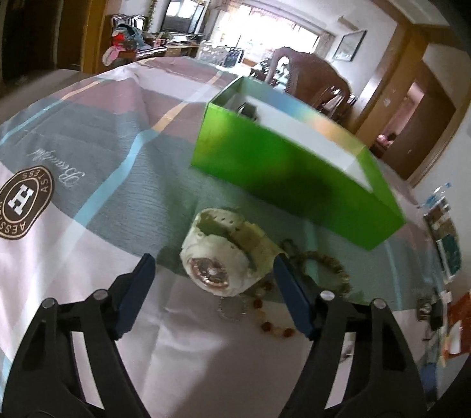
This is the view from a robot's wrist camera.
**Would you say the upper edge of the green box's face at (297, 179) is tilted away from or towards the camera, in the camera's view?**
towards the camera

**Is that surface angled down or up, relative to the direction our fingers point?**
down

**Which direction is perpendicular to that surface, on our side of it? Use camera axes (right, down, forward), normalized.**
[-0.21, 0.72, -0.66]

